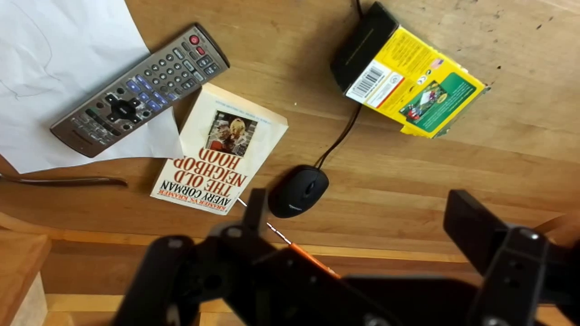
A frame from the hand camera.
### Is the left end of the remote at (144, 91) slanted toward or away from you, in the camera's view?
Away from me.

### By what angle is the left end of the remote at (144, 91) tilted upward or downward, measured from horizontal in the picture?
36° downward.

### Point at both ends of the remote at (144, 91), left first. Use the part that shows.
(67, 147) and (215, 40)

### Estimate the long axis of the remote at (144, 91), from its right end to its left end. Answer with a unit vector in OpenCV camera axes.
(-0.84, 0.49, 0.22)

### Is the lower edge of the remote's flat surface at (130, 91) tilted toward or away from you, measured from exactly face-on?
Away from me.

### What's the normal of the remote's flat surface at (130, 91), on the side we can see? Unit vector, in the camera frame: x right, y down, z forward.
(0.15, 0.61, -0.78)

